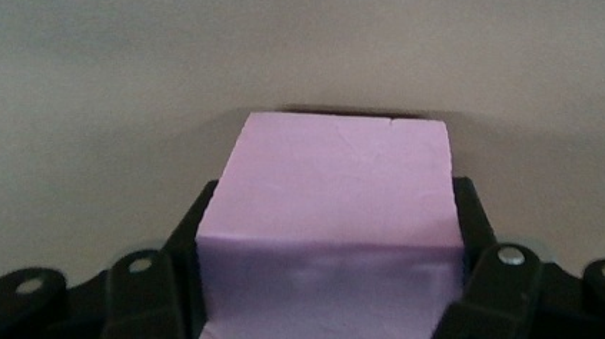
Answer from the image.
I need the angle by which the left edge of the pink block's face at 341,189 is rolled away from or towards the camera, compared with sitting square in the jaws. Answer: Towards by 2 deg.
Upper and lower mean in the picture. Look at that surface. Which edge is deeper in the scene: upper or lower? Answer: Upper.
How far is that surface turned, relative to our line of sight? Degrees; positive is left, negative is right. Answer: 0
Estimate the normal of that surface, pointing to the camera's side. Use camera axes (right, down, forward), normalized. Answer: (-0.03, -0.84, -0.55)
